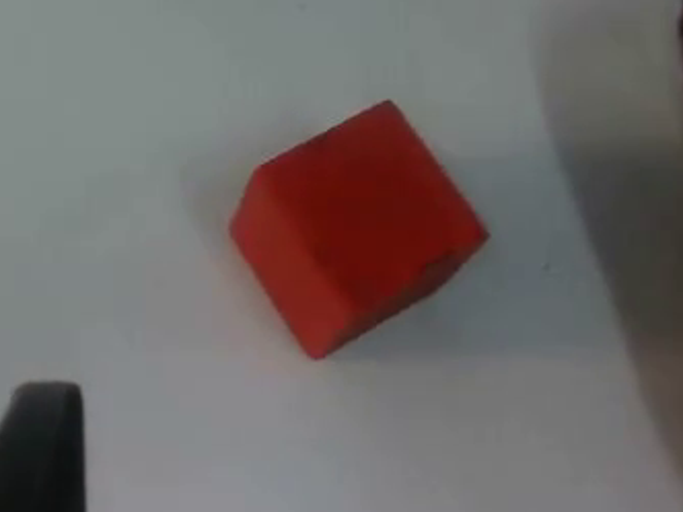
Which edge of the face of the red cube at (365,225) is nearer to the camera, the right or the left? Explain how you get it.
Normal (right, down, forward): x=0.23, y=-0.36, z=-0.91
Result: the left edge
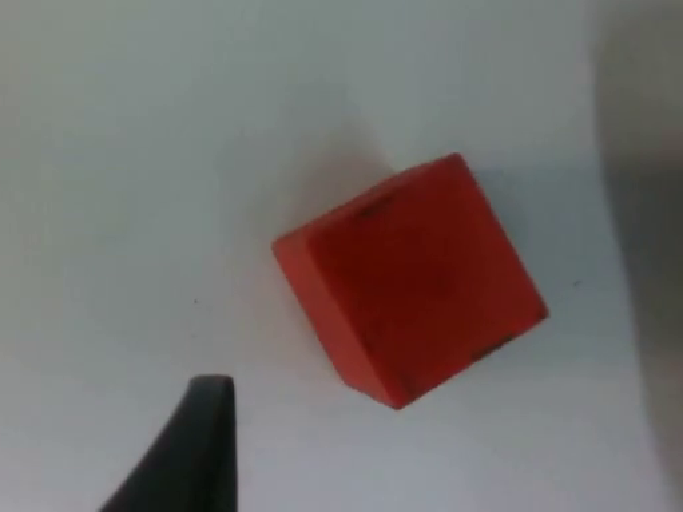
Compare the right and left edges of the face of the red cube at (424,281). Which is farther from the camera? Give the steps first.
Normal (right, down, forward): x=0.24, y=-0.07, z=-0.97
Result: the right edge
